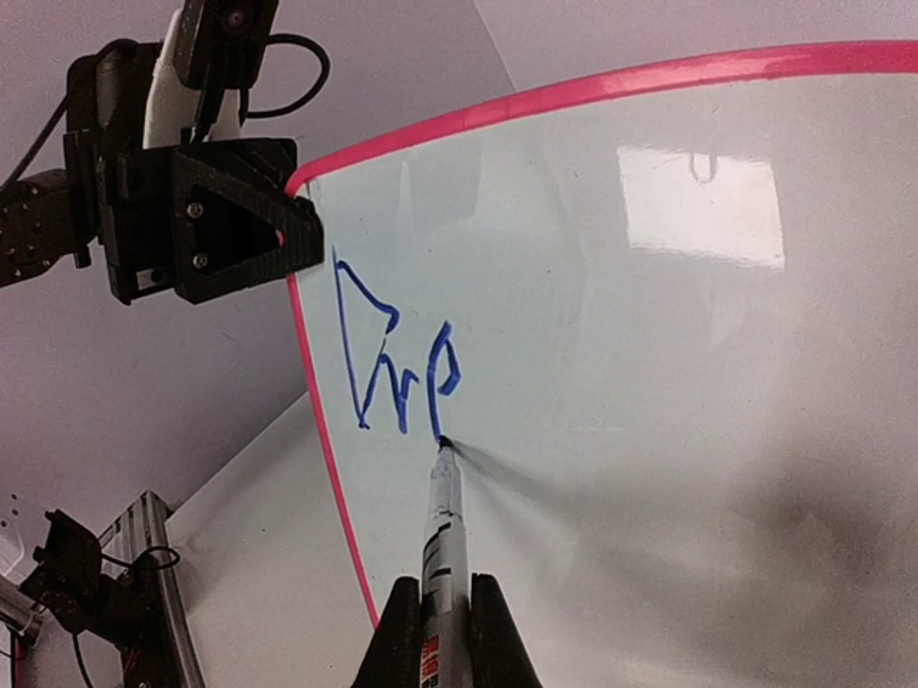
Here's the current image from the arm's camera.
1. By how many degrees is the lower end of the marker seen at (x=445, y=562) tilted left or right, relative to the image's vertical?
0°.
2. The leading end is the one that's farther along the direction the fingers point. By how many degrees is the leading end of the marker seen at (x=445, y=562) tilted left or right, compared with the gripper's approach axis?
0°.
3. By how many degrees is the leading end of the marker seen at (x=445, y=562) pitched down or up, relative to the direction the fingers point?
Down by 10°.
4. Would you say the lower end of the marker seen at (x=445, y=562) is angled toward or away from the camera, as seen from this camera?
Toward.
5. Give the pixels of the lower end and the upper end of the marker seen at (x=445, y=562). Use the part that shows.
(x=444, y=687) and (x=446, y=436)
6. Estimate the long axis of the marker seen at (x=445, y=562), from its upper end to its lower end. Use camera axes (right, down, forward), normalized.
[0.02, 0.29, -0.96]
